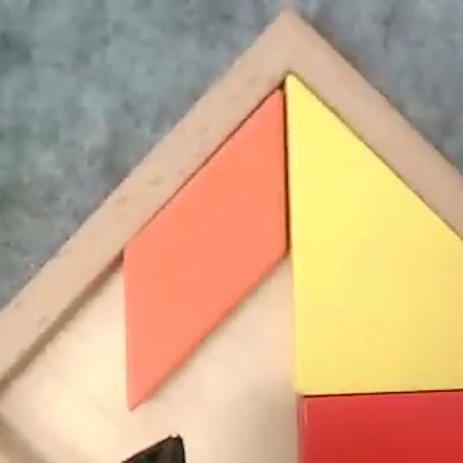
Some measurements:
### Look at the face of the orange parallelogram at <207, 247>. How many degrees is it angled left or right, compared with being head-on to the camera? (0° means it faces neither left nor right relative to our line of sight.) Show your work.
Normal (right, down, forward): [0.00, -0.18, -0.98]
Result: 2° left

